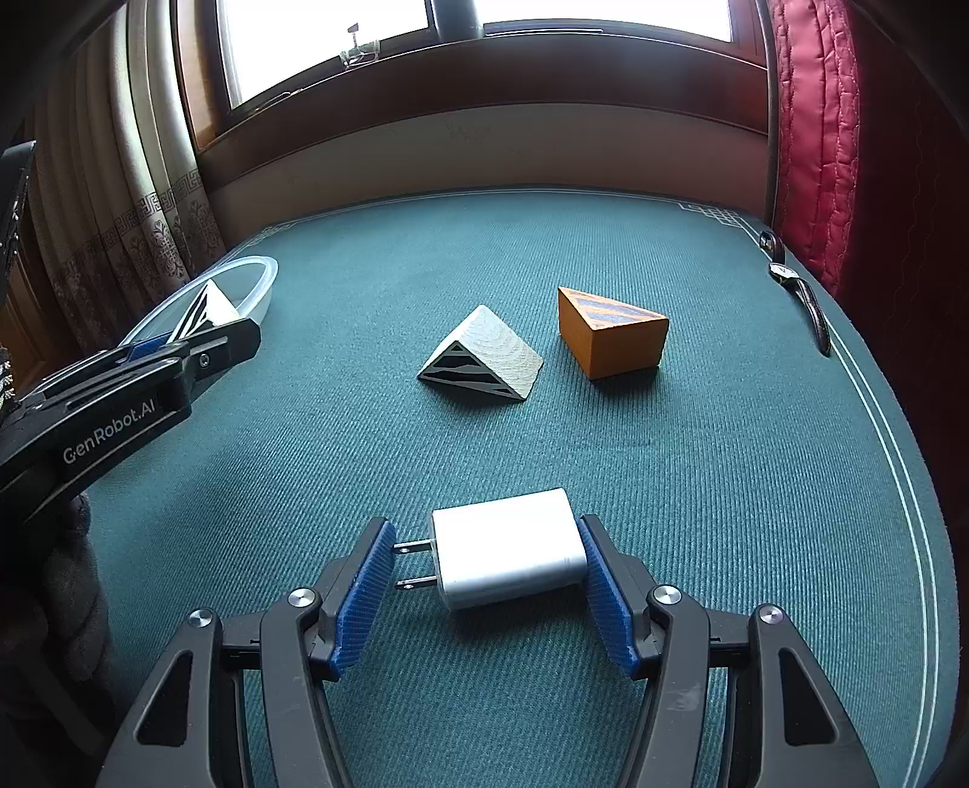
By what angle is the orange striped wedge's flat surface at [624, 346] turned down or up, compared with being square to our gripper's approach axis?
Down by 33°
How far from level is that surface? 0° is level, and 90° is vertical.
89°
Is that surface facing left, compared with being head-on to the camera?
No
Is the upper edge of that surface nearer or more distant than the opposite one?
Nearer
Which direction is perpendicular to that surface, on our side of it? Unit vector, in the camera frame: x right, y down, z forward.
x=0.20, y=0.67, z=-0.72
